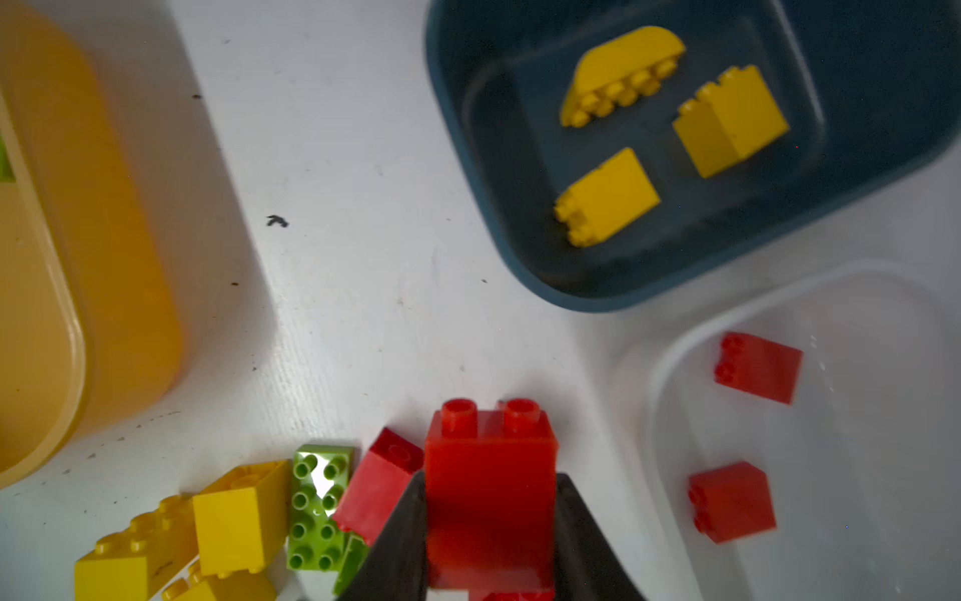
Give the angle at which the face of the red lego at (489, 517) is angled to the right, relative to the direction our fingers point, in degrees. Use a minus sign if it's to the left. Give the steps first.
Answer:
Normal (right, down, forward): [-0.01, 0.07, -1.00]
Fingers: [0.01, -0.45, 0.89]
Result: 0
